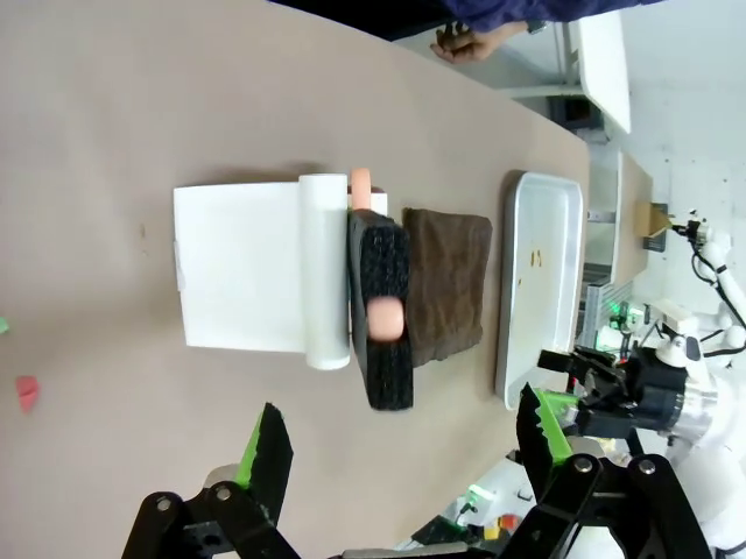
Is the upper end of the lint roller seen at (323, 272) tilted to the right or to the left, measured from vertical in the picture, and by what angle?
left by 2 degrees
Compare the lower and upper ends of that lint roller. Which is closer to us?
upper
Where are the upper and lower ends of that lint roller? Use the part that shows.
(320, 174) and (328, 369)
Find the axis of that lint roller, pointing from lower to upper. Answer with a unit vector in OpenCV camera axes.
x=-0.02, y=-0.98, z=-0.18
